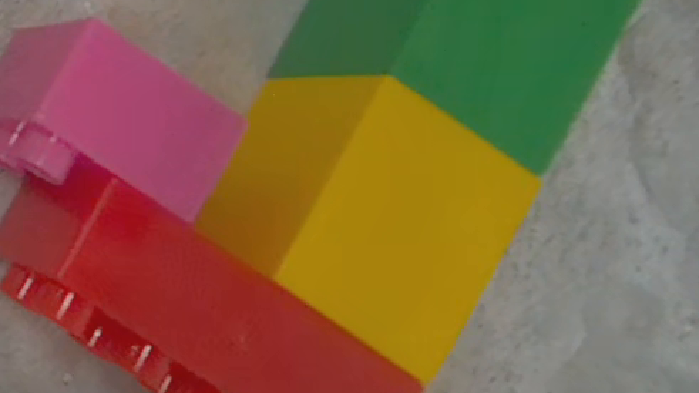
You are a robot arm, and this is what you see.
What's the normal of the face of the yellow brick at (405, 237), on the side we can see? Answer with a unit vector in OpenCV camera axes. (0.58, 0.13, -0.80)
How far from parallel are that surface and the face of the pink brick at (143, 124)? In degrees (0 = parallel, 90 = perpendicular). 6°.
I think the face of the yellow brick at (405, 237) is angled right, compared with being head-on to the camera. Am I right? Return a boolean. True
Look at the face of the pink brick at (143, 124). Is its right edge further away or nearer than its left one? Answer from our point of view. Further away.
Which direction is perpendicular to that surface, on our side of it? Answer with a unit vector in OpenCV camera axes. (0.62, 0.03, -0.78)
